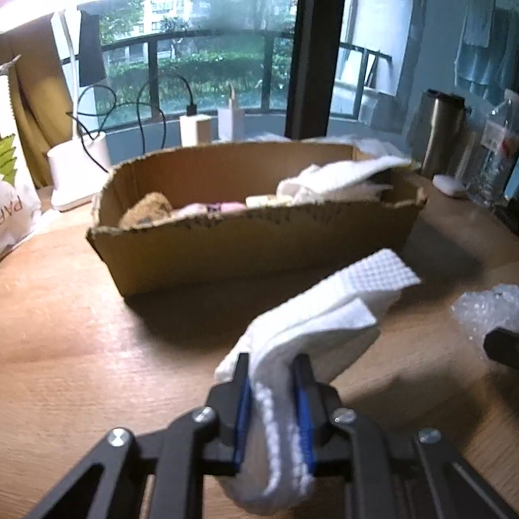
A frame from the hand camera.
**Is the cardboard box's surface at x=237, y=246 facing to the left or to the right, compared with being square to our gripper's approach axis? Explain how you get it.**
Normal (right, down, forward): (0.24, 0.75, -0.62)
Fingers: (0.03, -0.15, 0.99)
Result: right

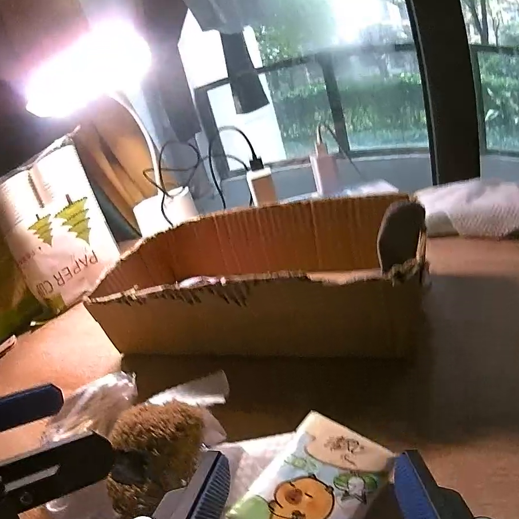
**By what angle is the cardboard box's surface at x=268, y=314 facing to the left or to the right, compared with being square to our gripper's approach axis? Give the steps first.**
Normal (right, down, forward): (-0.30, 0.59, -0.75)
Fingers: (0.14, 0.03, 0.99)
Result: 15° left

